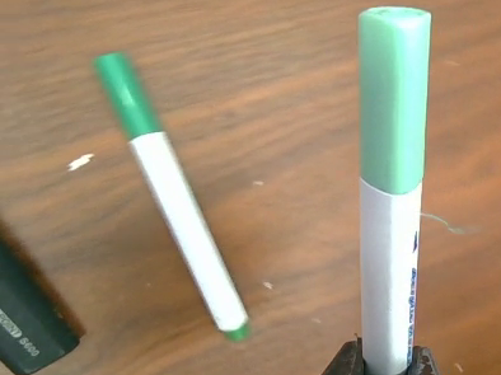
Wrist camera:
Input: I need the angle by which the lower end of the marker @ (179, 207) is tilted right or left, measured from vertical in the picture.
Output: 25 deg right
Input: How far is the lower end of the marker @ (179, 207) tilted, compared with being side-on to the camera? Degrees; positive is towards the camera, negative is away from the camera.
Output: -4
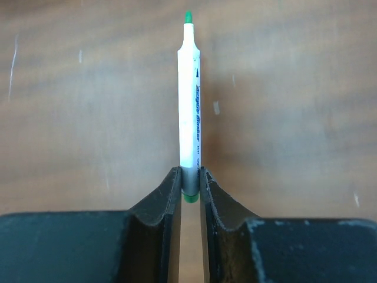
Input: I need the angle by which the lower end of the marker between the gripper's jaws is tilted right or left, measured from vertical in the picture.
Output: 1 deg right
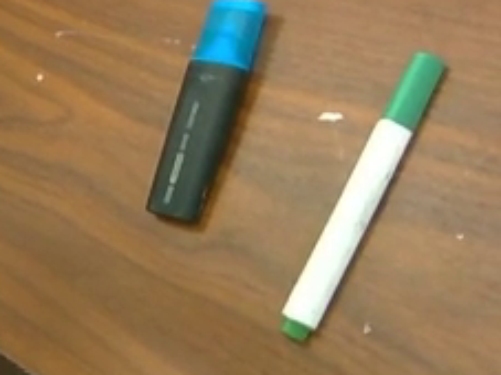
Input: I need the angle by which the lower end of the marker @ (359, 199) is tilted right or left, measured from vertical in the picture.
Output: 27 deg left
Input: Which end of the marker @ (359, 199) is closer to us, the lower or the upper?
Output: the lower end
